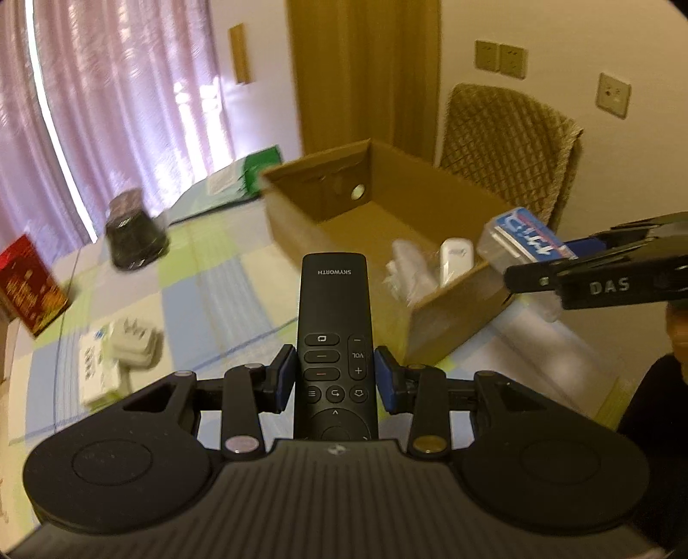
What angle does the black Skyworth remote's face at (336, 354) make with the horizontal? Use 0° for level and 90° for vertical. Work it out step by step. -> Normal (right, down, forward): x=0.01, y=-0.62, z=-0.79
Up: x=-0.05, y=-0.72, z=-0.69
Result: 9 degrees.
